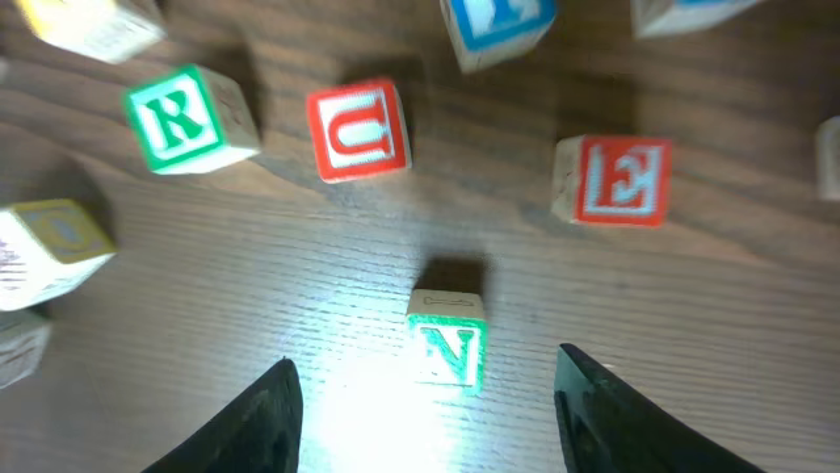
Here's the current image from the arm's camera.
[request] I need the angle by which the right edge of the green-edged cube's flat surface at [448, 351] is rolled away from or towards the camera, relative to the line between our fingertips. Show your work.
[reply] Normal (right, down, forward): x=-0.02, y=0.13, z=-0.99
Line between the fingertips: x=1.00, y=0.01, z=0.00
Result: towards by 1°
